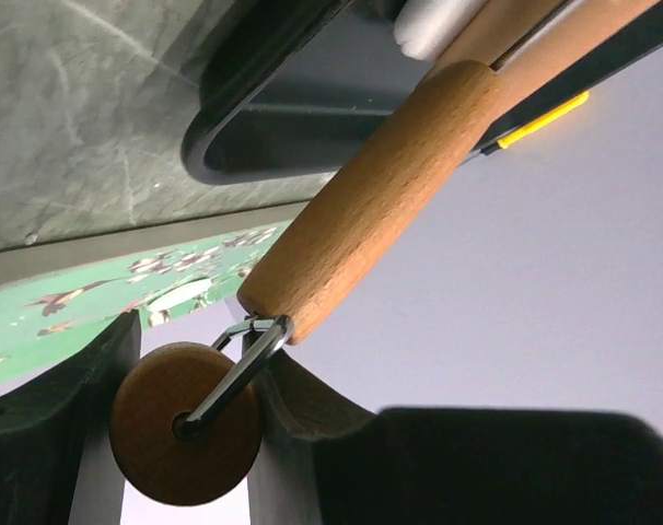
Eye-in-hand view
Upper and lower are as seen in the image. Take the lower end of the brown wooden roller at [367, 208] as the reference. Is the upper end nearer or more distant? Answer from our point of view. more distant
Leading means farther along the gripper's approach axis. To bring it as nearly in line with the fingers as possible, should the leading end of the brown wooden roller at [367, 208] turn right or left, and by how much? turn it left by 46 deg
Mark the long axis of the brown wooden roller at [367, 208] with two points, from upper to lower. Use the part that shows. [489, 67] and [265, 325]
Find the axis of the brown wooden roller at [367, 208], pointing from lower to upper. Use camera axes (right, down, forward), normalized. [0.61, -0.73, 0.30]
